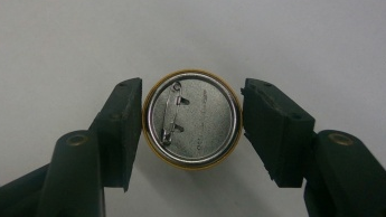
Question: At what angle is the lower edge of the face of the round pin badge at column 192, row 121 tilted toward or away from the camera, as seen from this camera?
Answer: 5 degrees toward the camera

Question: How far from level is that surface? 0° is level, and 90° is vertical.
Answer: 5 degrees

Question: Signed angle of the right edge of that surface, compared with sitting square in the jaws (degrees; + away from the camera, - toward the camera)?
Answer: -1

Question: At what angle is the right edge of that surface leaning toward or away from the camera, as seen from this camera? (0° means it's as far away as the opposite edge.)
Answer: 5 degrees away from the camera

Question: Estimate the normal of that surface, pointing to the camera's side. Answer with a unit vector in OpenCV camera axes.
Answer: [0.08, -0.13, -0.99]

